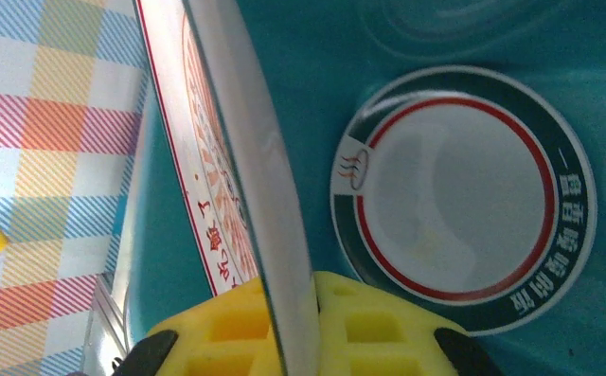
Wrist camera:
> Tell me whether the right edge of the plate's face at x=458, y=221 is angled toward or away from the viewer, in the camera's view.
Toward the viewer.
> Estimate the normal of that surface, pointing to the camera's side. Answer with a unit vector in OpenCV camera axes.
(-0.66, -0.03, -0.75)
